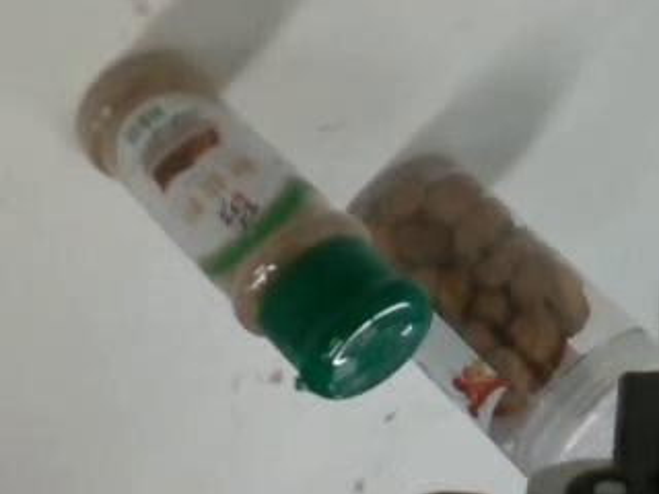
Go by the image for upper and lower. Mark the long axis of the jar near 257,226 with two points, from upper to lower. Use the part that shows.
108,68 and 394,371
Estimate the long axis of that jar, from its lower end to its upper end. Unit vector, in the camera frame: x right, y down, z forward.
x=-0.58, y=-0.63, z=0.52
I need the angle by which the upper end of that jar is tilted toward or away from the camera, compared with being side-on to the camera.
35° away from the camera
